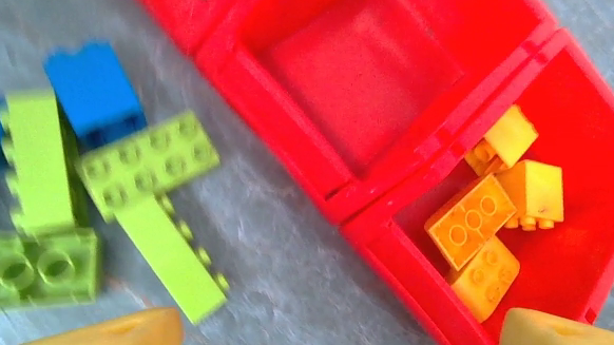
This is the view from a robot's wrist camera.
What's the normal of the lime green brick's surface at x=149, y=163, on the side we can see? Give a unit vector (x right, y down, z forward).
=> (0.26, -0.23, -0.94)
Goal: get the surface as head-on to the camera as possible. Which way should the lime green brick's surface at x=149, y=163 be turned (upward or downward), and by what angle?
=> turn it down by 15°
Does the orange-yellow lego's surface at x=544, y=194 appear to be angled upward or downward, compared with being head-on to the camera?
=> up
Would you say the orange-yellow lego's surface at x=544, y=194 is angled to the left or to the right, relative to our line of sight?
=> right
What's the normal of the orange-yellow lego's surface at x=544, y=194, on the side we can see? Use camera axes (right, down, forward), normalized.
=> (0.24, -0.21, -0.95)
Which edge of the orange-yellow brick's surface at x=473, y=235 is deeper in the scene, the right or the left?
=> right
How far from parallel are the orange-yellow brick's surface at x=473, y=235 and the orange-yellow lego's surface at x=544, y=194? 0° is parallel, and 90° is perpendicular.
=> 1°
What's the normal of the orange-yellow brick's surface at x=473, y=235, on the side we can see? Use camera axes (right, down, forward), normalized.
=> (0.22, -0.20, -0.95)
